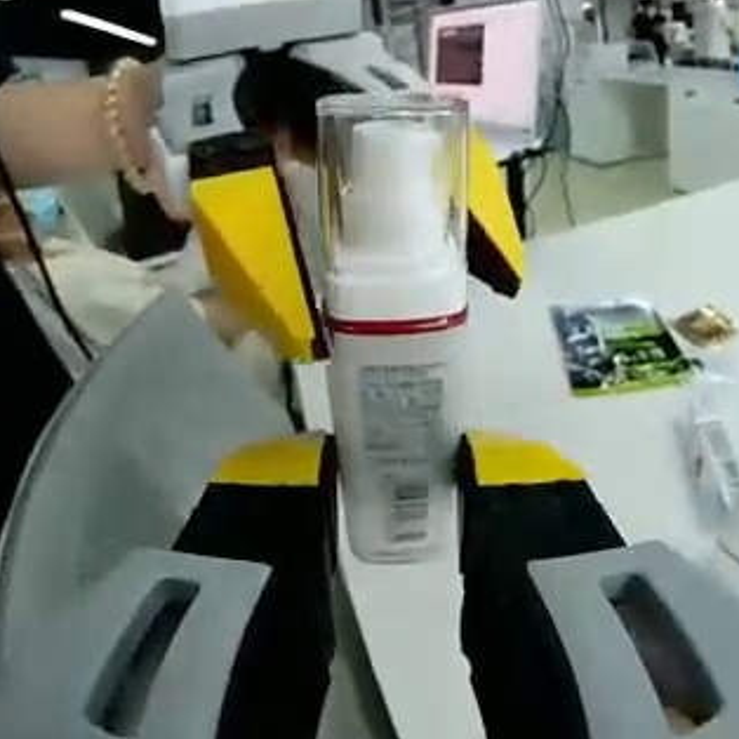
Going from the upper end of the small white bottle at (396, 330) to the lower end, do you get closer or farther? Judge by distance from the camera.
Farther
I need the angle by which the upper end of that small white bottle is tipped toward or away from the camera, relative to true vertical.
Away by 6 degrees
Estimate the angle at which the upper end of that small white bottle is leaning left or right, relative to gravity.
Right by 8 degrees
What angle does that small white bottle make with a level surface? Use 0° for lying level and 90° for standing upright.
80 degrees
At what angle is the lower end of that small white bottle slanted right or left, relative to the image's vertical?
0 degrees
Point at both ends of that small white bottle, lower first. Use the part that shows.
(398, 561) and (395, 96)
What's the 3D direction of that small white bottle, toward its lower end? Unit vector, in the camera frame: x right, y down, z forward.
(0.02, 0.87, 0.49)
